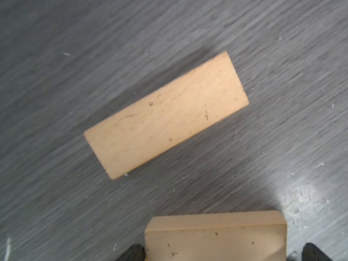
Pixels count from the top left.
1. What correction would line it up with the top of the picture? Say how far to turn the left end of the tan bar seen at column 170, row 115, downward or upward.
Turn it up by 29 deg.
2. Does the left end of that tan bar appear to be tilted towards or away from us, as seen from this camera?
Away.
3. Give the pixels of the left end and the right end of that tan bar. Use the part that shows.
column 95, row 157 and column 238, row 76
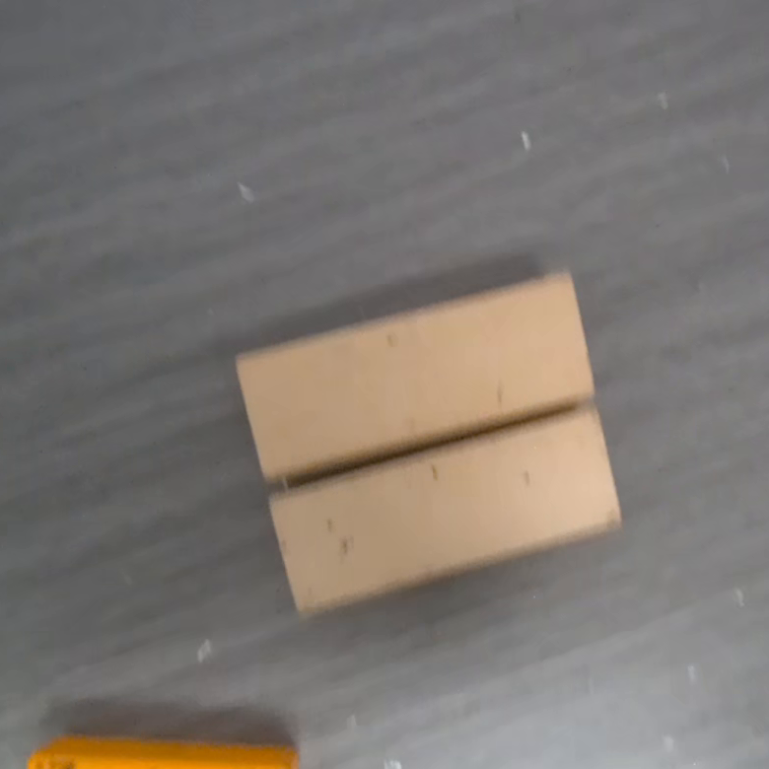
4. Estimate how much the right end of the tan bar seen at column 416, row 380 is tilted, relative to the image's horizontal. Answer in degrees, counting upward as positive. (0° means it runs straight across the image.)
15
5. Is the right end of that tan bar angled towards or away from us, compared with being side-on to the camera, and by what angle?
Away by 3 deg.
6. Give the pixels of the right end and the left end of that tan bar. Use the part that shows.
column 585, row 334 and column 249, row 426
